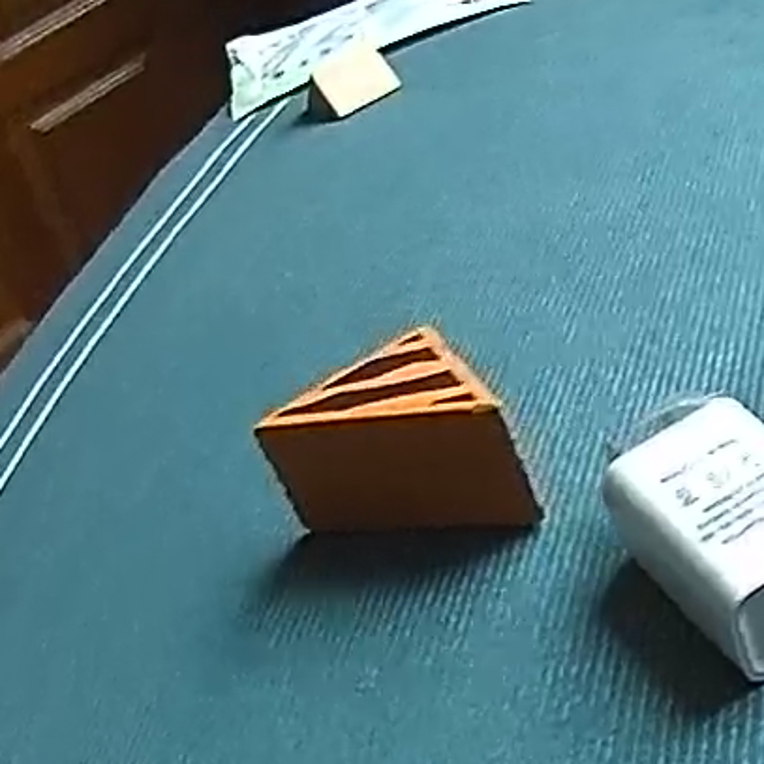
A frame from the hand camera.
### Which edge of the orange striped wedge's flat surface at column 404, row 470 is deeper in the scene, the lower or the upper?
the lower edge

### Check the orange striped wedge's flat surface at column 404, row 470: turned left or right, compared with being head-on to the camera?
left

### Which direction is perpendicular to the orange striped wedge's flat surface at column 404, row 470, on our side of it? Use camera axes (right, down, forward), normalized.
[-0.37, 0.60, -0.71]

